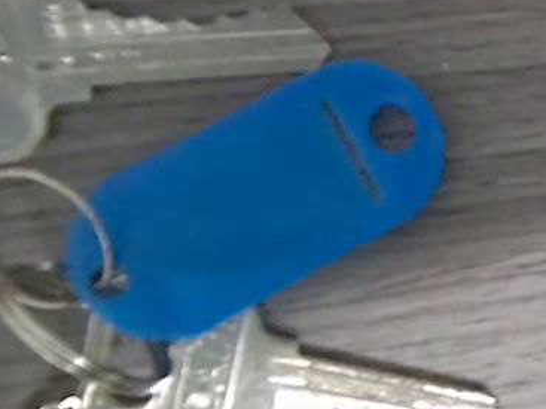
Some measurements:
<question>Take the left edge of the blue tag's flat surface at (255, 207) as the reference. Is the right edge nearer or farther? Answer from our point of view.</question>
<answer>Nearer</answer>
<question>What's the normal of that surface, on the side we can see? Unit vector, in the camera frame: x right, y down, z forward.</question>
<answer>(-0.16, 0.06, -0.98)</answer>
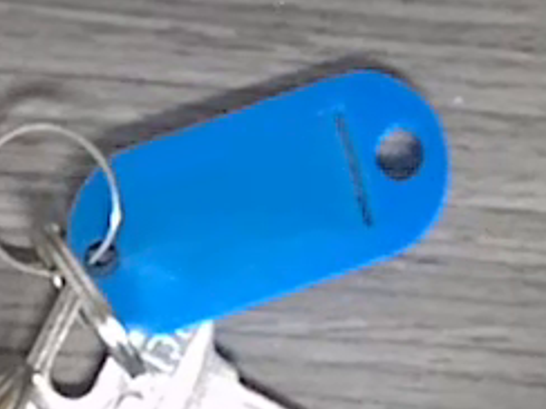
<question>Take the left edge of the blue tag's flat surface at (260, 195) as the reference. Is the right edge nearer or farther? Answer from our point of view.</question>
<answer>Farther</answer>
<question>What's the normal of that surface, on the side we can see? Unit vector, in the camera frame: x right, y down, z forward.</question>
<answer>(0.26, -0.03, -0.96)</answer>
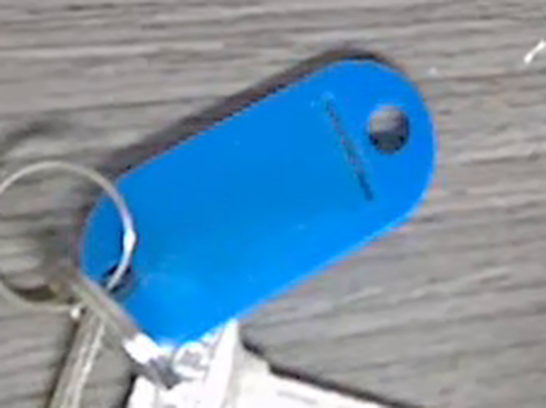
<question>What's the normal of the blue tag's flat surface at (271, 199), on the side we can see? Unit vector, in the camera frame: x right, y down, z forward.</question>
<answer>(0.27, -0.05, -0.96)</answer>
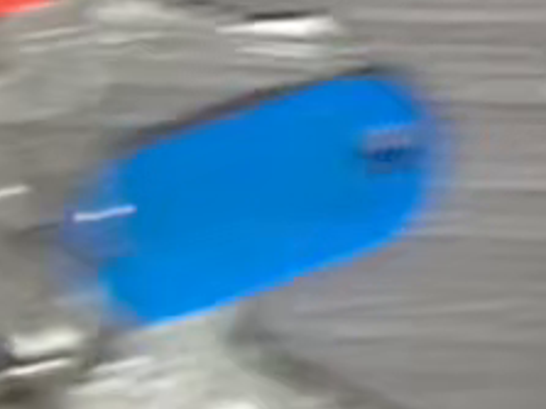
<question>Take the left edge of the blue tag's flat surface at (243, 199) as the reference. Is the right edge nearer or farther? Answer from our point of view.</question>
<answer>Nearer</answer>
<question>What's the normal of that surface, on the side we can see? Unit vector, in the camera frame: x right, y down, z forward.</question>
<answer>(-0.32, 0.07, -0.95)</answer>
